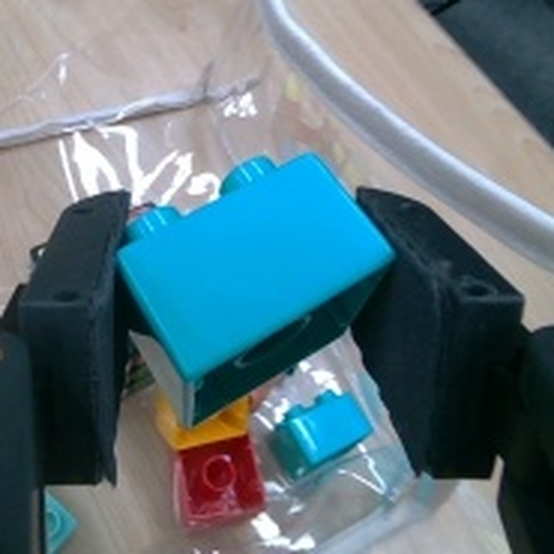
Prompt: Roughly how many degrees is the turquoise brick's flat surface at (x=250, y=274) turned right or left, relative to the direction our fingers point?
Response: 0°

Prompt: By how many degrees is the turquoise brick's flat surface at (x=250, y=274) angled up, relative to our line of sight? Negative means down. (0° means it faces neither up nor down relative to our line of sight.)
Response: 21

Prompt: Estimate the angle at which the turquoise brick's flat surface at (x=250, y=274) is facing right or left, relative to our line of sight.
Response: right by 6°

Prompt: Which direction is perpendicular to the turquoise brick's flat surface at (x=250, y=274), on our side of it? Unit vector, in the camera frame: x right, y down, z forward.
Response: [0.13, -0.35, -0.93]

